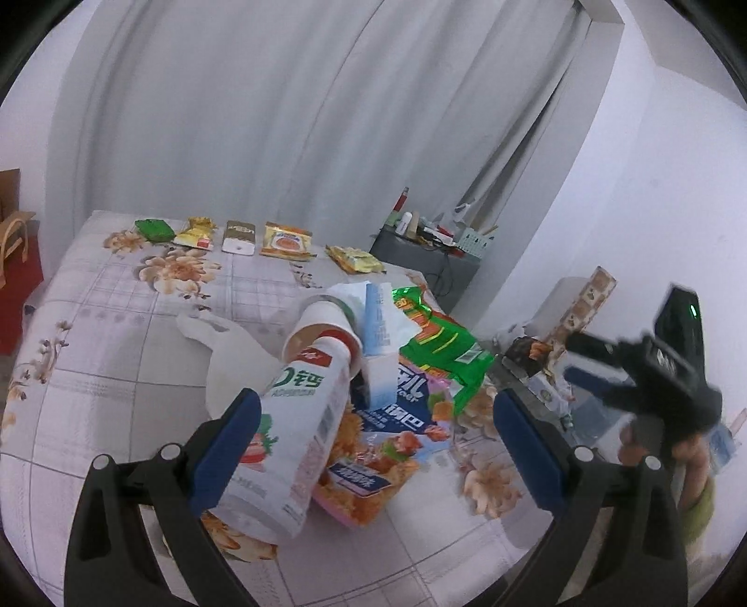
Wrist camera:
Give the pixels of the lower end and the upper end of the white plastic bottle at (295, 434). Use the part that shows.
(252, 537) and (341, 330)
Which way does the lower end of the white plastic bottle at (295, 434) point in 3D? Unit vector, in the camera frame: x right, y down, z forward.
x=-0.12, y=0.39, z=-0.92
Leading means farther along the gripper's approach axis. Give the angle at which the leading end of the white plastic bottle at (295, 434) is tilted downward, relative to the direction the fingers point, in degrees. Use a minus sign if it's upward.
-10
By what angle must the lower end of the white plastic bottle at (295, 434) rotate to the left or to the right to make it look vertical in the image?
Turn it right by 23°
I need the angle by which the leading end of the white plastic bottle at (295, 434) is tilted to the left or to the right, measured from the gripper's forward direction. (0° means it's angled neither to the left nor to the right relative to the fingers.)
Right by 7°
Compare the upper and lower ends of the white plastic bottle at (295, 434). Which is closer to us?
Lower
